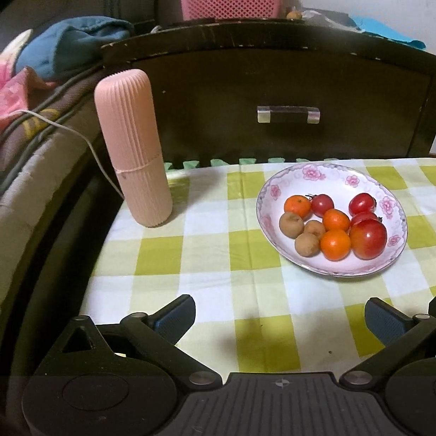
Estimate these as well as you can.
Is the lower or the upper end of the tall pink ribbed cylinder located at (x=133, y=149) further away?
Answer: The lower end
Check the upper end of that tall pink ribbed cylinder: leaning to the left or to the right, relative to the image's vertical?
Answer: To the left
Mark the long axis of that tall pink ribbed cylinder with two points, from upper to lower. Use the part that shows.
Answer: (x=121, y=71) and (x=154, y=226)
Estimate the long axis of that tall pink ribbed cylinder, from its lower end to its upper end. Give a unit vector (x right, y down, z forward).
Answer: [-0.06, -0.71, -0.70]
